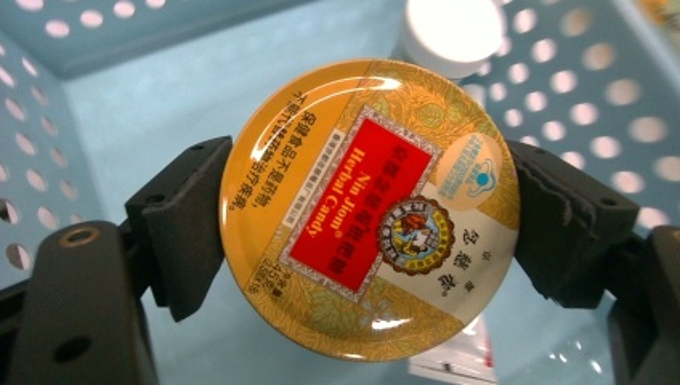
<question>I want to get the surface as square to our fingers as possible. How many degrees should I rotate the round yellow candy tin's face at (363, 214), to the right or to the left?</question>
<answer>turn it to the left by 1°</answer>
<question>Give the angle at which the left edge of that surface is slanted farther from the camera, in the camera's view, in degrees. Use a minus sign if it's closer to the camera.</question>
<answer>-5</answer>
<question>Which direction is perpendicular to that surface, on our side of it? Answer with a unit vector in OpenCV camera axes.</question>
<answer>x=0.02, y=-0.03, z=-1.00</answer>
